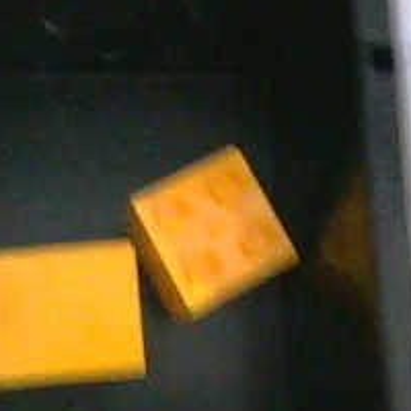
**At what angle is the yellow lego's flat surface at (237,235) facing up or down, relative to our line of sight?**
Up by 8°.

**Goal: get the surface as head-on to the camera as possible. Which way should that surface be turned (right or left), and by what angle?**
Turn it left by 10°.

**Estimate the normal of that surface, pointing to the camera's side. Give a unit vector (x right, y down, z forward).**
[0.14, -0.17, -0.97]

